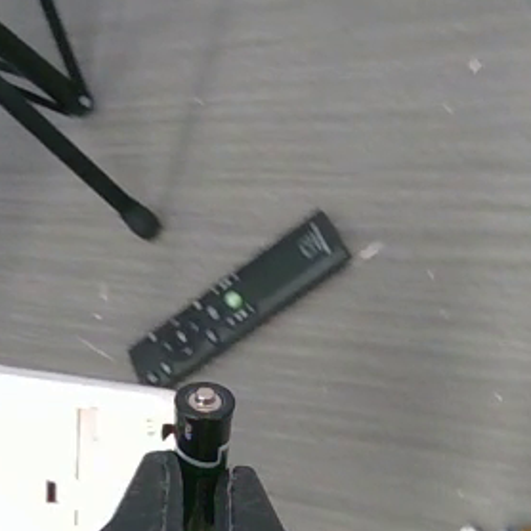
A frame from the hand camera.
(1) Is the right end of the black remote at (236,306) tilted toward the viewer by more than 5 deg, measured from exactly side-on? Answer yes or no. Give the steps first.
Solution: Ends: right (338,232); left (137,378)
Axis, left to right (right, down, forward): x=0.79, y=-0.58, z=-0.18
Result: Yes
